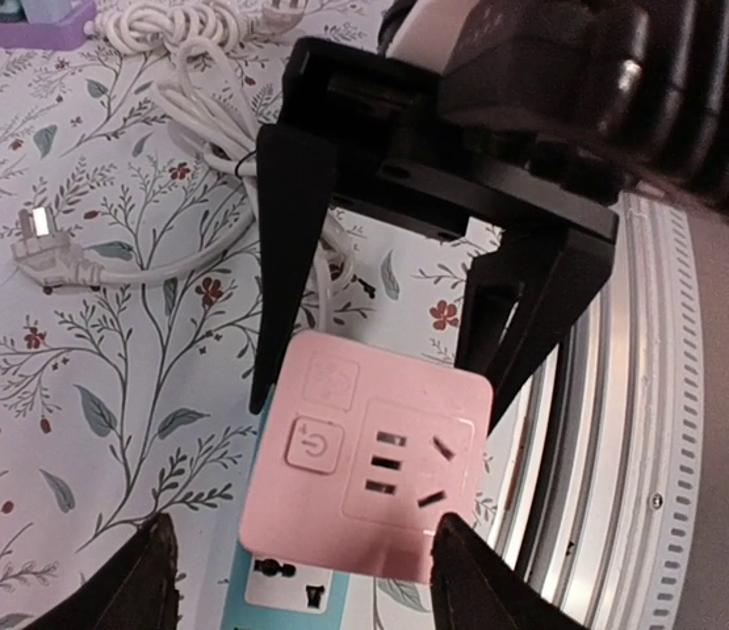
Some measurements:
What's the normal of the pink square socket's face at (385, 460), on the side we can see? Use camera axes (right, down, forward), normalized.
(0.25, -0.31, -0.92)
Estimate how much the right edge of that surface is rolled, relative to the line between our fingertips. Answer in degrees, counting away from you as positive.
7
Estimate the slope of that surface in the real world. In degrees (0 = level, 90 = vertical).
4 degrees.
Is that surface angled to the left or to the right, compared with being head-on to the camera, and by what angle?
17 degrees to the right.
